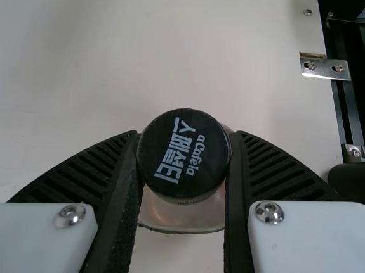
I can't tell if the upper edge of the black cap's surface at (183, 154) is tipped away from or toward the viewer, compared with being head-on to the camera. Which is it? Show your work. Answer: Normal (right, down, forward): [-0.06, -0.37, -0.93]
Result: away
